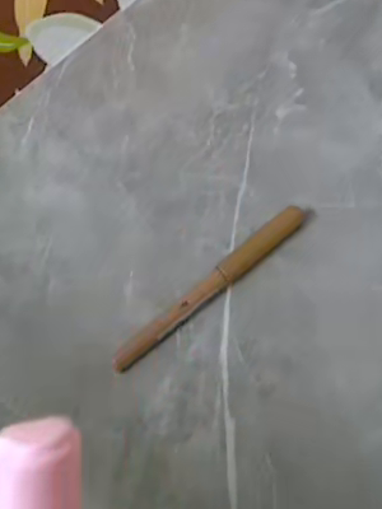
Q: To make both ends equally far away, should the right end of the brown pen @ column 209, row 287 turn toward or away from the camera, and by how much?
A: Turn it toward the camera by 4 degrees.
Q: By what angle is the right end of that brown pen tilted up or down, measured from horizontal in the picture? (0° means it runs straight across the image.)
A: Up by 40 degrees.
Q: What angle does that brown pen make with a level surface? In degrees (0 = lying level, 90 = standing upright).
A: 2 degrees.
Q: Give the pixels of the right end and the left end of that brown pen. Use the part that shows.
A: column 304, row 207 and column 114, row 367
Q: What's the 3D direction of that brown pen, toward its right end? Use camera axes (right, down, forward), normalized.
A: x=0.79, y=-0.61, z=0.07
